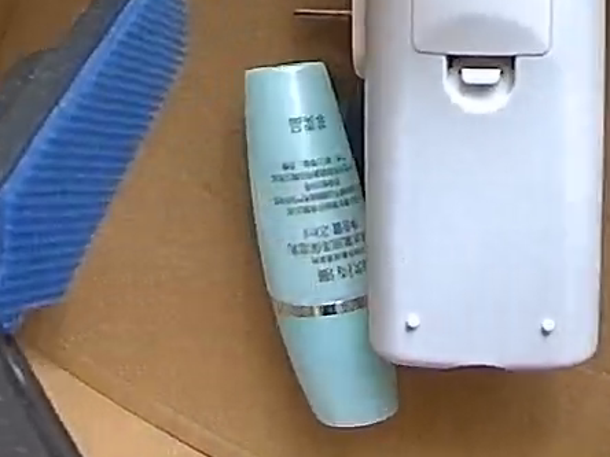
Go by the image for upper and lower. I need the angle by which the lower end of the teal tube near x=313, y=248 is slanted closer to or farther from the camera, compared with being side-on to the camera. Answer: 6° farther.
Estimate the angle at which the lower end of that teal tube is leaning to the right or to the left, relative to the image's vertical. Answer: 10° right.
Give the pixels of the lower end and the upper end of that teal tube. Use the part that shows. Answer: x=350, y=428 and x=286, y=63
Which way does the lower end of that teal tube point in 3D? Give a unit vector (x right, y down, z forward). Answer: x=0.13, y=0.99, z=0.08
